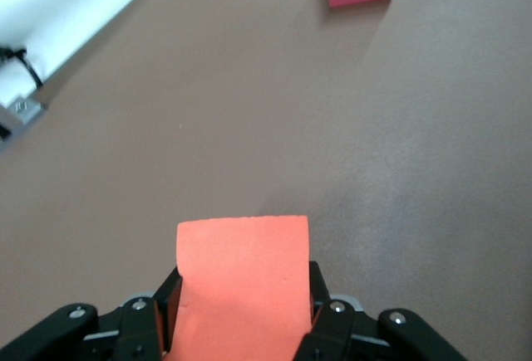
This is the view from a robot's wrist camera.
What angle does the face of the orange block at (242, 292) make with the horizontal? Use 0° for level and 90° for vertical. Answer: 4 deg.
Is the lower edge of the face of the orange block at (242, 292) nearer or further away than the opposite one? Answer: Nearer.
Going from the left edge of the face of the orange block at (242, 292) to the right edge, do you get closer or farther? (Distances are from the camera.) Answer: Closer.
